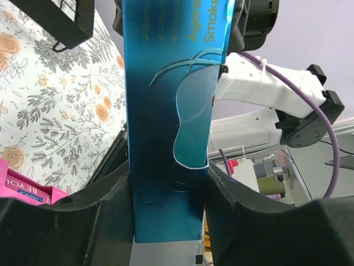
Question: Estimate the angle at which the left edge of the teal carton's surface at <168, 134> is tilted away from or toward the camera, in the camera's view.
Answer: toward by 2°

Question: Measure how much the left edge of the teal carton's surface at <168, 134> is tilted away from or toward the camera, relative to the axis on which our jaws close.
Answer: toward by 3°

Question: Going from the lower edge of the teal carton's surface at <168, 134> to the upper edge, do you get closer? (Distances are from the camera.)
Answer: yes

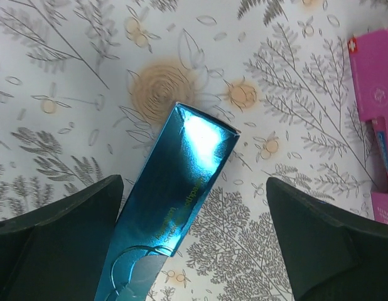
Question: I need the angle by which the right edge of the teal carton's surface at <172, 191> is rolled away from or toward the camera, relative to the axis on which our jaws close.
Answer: away by 1°

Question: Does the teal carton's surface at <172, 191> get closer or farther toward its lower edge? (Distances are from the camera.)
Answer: farther

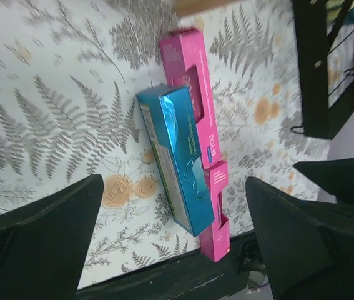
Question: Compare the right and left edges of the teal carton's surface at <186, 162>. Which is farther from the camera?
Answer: right

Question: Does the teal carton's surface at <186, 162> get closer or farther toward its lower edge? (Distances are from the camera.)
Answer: farther

